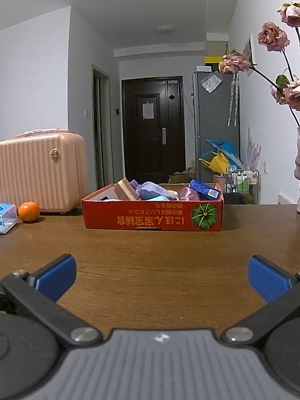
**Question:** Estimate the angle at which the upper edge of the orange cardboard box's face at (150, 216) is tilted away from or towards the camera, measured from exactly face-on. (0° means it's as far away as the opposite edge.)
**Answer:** 20° towards

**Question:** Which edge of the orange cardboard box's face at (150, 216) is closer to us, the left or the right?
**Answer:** Right

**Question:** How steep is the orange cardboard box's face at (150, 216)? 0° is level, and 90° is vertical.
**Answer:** 87°

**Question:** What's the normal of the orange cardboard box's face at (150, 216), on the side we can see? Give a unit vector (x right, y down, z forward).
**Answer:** x=-0.19, y=0.27, z=-0.94

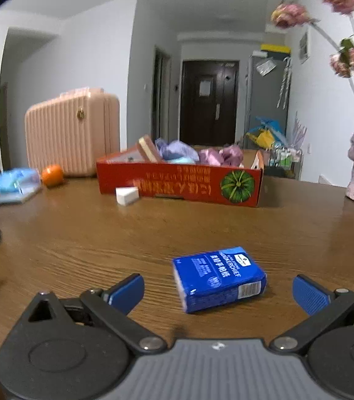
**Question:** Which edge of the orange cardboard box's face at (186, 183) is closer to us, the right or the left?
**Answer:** Right

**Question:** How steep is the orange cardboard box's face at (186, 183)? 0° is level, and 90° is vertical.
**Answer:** 88°

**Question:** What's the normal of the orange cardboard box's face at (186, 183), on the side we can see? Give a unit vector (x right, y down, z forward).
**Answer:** x=-0.30, y=0.39, z=-0.87

